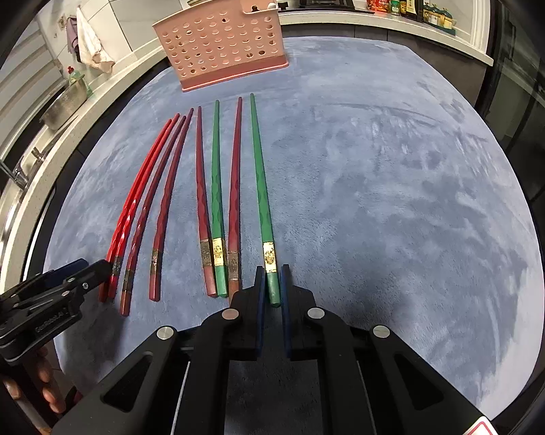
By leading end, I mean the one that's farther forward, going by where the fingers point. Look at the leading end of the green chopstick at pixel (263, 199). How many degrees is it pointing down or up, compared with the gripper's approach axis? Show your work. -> Ends: upper (251, 93); lower (276, 306)
Axis, lower to upper (right, down, forward): [-0.12, -0.86, 0.50]
Fingers: [0.00, -0.24, 0.97]
Result: 46° up
